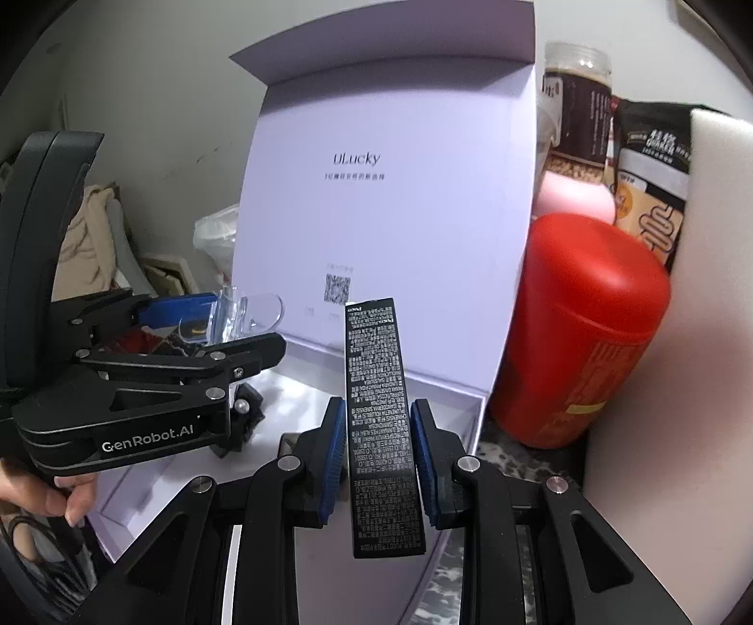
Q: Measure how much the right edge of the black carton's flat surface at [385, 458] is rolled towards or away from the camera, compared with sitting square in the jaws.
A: Towards the camera by 9 degrees.
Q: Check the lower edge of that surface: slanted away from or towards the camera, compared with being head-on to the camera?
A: Towards the camera.
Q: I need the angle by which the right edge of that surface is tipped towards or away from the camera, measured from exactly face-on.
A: Towards the camera by 8 degrees.
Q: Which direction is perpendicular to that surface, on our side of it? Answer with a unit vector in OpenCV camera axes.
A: (-0.16, -0.66, -0.73)
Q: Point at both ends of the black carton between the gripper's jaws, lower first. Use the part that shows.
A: [388, 558] and [369, 299]
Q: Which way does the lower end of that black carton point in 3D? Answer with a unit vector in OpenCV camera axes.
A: (0.06, 0.73, -0.68)
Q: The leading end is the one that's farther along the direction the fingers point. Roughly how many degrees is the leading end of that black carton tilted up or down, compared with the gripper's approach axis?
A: Up by 35 degrees.
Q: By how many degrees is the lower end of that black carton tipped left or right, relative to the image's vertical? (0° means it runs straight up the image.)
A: Right by 4 degrees.
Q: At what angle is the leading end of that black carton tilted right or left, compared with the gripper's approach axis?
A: Left by 5 degrees.
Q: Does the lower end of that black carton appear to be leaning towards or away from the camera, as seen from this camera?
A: Towards the camera.
